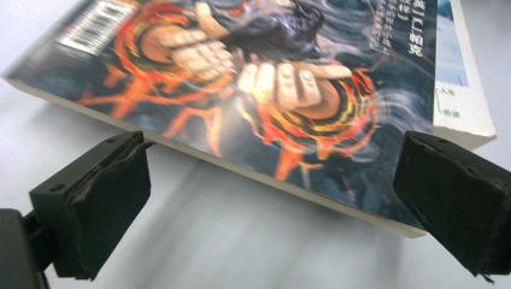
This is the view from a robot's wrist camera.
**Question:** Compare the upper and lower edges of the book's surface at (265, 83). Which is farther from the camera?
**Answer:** Upper

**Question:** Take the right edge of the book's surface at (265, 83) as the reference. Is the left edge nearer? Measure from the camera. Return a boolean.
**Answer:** True

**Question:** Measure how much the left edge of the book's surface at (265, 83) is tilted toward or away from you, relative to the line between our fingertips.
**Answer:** Toward by 7°

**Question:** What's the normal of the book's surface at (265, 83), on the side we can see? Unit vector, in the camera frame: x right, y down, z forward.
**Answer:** [0.12, -0.43, -0.89]

